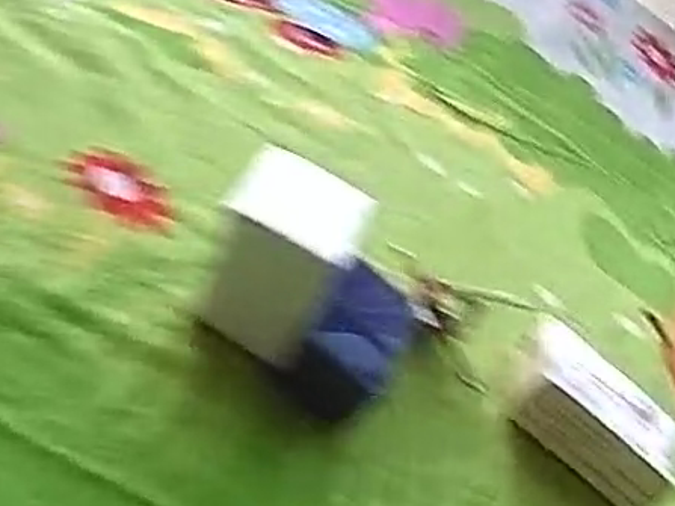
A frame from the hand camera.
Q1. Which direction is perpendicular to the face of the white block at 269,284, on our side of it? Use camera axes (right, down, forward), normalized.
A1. [-0.30, 0.48, -0.83]

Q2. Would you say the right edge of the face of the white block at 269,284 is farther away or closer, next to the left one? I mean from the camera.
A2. closer

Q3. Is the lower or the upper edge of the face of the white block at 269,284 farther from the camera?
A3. the lower edge

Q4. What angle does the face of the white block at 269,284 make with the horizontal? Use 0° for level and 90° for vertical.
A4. 87 deg

